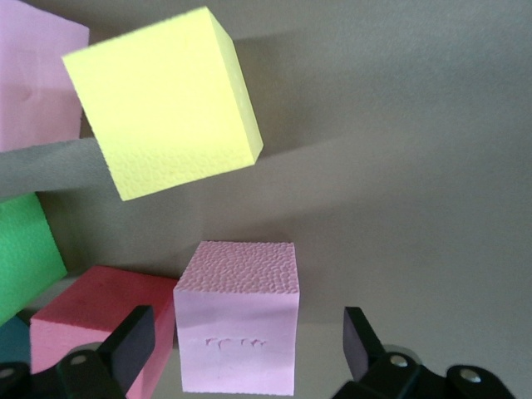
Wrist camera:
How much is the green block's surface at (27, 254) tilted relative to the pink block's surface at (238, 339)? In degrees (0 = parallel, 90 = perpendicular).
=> 90°.
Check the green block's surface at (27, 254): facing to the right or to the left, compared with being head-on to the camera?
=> Right.
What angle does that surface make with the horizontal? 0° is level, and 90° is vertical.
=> 90°.
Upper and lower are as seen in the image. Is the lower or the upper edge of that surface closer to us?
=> Lower.
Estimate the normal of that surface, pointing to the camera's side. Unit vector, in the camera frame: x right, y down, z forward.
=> (0.99, -0.15, -0.08)
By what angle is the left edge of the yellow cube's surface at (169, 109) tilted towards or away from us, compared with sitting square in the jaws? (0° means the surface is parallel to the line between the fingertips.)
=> 2° away.
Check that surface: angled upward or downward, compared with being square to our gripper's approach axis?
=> Down.
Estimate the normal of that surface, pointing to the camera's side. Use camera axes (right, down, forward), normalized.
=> (-0.04, 0.28, -0.96)
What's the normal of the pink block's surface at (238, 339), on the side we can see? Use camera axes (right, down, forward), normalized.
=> (-0.04, 0.27, -0.96)
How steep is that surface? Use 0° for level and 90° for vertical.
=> 1°.
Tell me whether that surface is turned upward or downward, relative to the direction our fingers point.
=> Down.
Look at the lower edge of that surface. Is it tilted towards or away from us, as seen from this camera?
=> Away.
